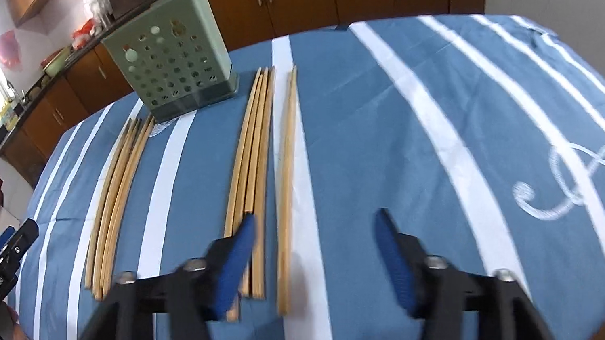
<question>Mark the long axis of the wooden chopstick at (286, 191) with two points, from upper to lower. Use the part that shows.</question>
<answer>(293, 65) and (283, 315)</answer>
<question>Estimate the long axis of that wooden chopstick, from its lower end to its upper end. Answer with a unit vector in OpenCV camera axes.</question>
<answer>[0.00, -0.79, 0.61]</answer>
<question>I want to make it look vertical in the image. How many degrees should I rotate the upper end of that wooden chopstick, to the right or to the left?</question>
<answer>turn it 2 degrees to the left</answer>
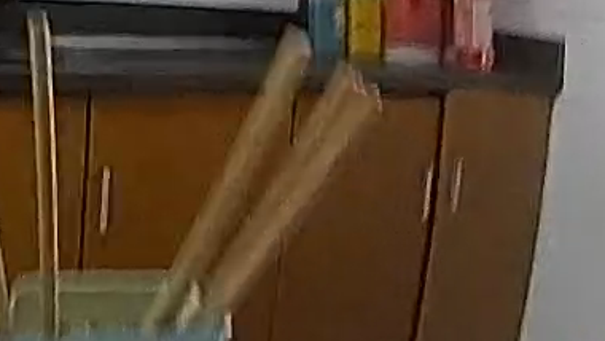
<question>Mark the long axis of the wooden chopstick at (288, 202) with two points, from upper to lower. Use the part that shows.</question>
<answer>(369, 83) and (202, 317)</answer>
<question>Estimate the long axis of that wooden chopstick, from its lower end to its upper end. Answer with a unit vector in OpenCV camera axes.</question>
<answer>[0.60, -0.80, -0.09]</answer>
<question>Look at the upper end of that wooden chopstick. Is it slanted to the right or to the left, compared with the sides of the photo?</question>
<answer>to the right</answer>
